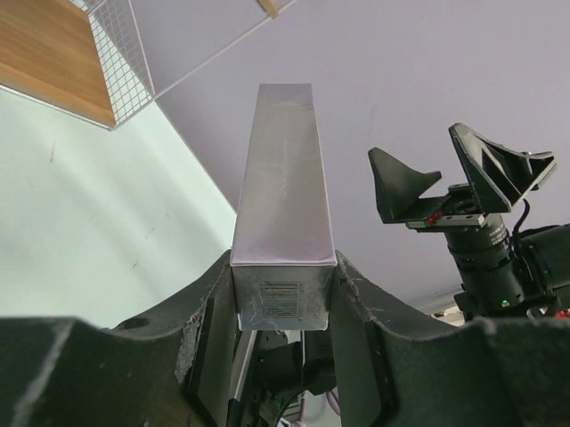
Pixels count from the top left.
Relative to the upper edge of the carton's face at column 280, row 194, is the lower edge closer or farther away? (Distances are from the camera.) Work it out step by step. Normal (right, down, forward): (0.00, -0.75, -0.66)
Result: Closer.
